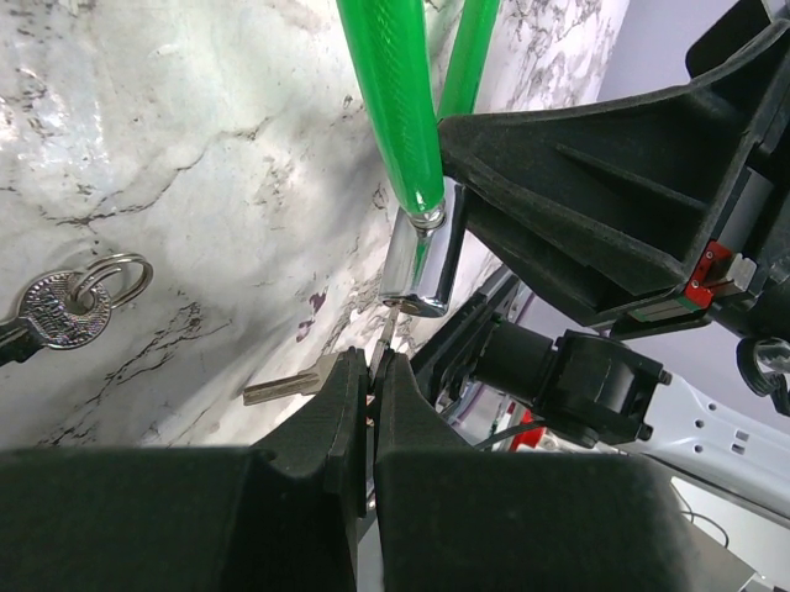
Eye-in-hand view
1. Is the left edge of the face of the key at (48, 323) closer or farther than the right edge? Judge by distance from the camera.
closer
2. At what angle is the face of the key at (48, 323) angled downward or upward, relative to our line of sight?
down by 17 degrees
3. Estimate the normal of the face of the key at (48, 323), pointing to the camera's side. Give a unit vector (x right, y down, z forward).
(0.88, 0.22, -0.42)
